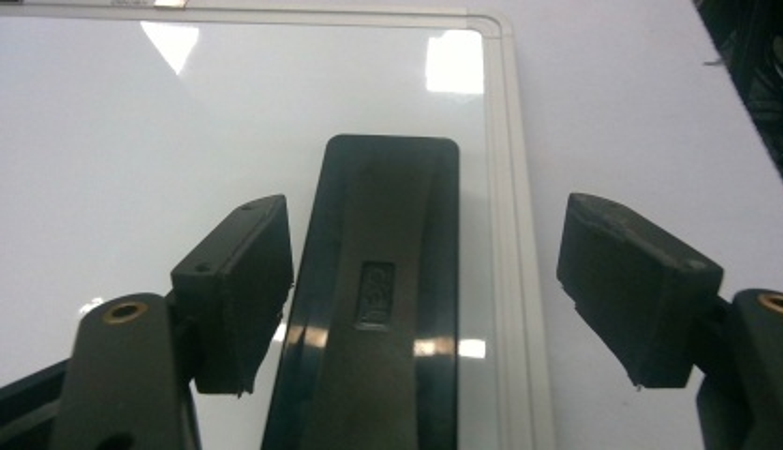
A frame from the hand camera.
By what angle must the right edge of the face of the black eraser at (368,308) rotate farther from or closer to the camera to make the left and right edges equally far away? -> Turn it 5° farther from the camera.
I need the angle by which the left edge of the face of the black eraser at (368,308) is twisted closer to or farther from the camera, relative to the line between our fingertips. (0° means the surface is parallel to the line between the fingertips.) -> 2° farther.
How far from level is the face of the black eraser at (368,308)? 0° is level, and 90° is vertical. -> 2°.
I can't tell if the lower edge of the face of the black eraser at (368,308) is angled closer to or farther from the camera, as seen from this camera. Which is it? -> Closer.
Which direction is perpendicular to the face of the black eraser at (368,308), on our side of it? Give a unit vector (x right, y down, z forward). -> (-0.03, -0.52, -0.86)
